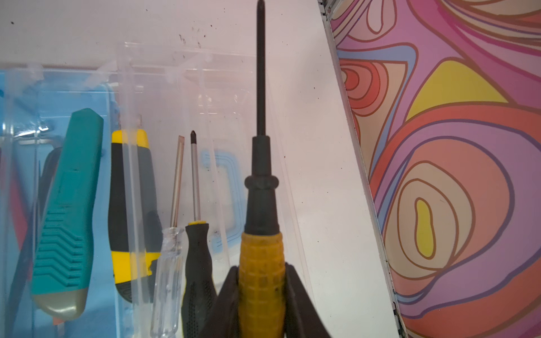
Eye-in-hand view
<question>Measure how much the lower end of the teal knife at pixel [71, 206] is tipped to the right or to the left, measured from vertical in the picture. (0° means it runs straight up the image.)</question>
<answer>10 degrees to the left</answer>
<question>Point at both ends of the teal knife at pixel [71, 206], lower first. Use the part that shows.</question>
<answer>[51, 326] and [88, 108]</answer>
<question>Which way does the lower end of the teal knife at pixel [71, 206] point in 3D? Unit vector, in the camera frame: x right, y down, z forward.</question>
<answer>[0.09, 0.96, -0.26]</answer>
